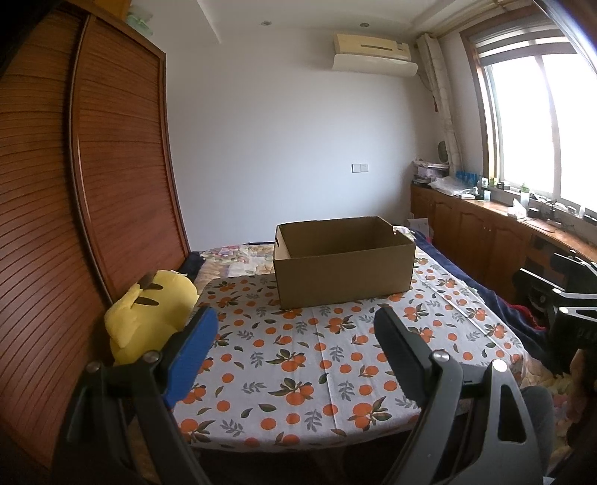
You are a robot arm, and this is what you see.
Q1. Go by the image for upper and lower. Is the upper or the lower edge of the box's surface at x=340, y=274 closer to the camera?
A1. upper

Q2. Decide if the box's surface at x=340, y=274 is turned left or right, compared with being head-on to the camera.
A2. right

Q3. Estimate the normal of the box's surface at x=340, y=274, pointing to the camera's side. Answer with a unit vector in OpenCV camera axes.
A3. [0.07, 0.40, -0.91]

